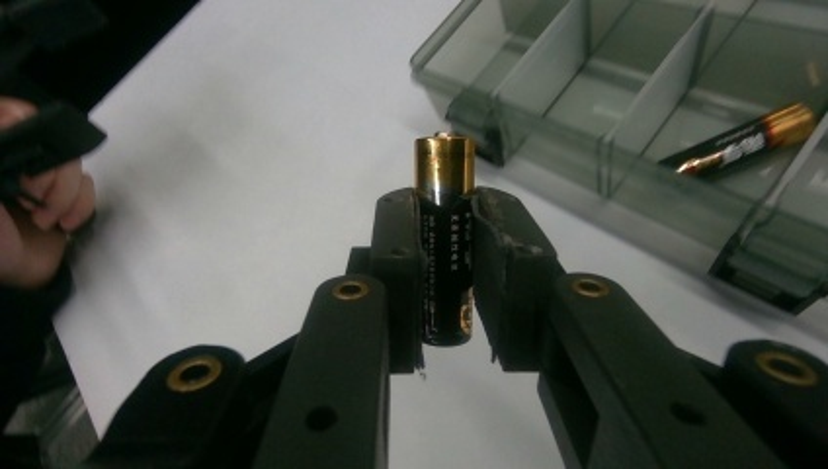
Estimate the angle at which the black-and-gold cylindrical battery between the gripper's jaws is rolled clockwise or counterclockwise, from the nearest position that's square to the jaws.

Counterclockwise by 3°

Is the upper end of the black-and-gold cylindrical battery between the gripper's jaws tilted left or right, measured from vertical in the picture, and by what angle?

Left by 1°

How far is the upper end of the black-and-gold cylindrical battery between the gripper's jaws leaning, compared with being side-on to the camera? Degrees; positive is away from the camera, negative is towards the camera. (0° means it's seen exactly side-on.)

-12

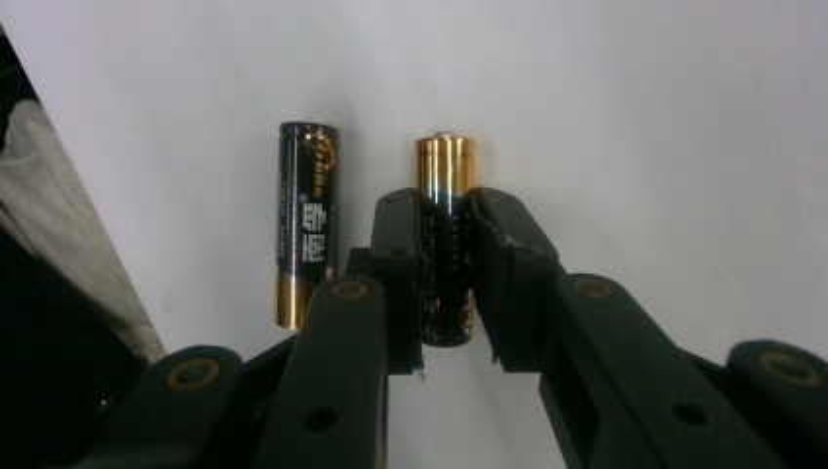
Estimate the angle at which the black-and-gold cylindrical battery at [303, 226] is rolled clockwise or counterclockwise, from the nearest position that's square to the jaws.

Clockwise by 6°

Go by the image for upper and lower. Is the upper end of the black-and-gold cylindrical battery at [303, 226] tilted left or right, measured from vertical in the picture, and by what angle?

Right by 4°

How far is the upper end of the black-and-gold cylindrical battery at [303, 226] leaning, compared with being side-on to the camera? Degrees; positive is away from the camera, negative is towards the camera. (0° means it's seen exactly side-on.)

-8

